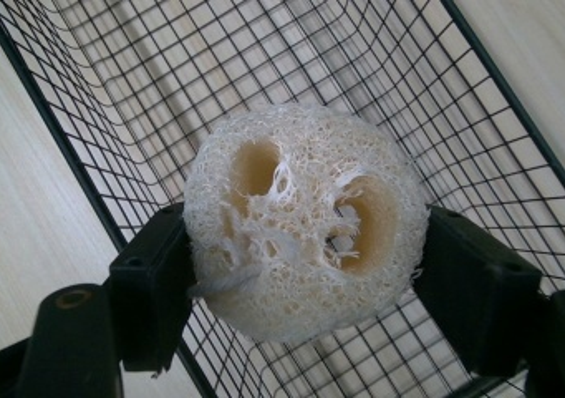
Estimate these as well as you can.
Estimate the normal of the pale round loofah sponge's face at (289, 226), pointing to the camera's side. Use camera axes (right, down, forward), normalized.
(0.05, -0.13, -0.99)
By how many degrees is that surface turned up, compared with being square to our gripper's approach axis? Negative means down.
25
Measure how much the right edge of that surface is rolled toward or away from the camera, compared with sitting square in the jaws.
0°
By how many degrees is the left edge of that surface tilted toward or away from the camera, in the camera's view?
4° toward the camera
